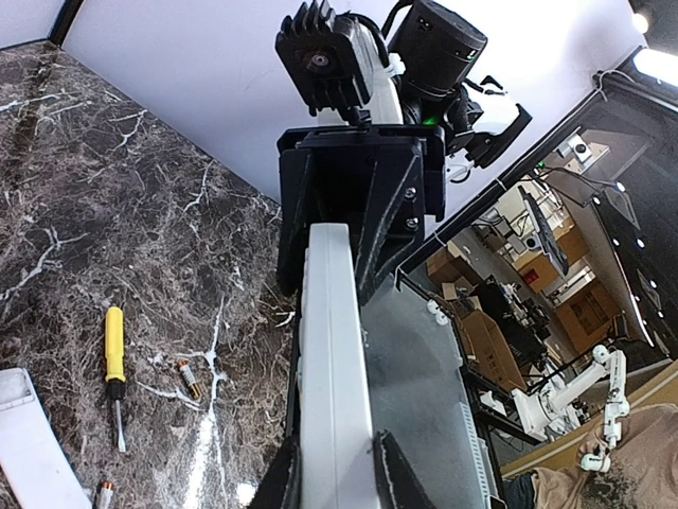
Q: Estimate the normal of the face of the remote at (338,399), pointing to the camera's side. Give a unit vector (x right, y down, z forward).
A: x=0.04, y=-0.84, z=-0.54
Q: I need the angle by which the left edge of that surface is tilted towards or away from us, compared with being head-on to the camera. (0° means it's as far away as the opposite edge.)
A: 3° towards
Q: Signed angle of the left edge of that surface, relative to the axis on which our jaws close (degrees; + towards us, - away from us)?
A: 3
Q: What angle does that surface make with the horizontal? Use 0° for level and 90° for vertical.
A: 40°
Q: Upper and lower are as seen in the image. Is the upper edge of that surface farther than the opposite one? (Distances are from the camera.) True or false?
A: true
